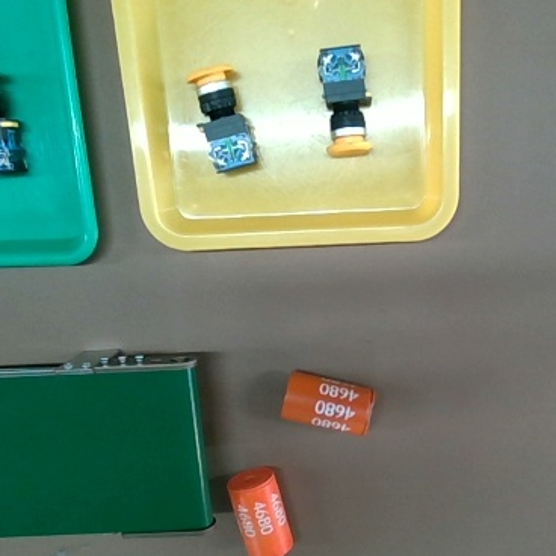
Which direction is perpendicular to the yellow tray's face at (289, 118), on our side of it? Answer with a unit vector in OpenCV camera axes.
(-0.11, 0.14, -0.98)

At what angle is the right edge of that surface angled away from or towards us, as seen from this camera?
towards us by 5 deg

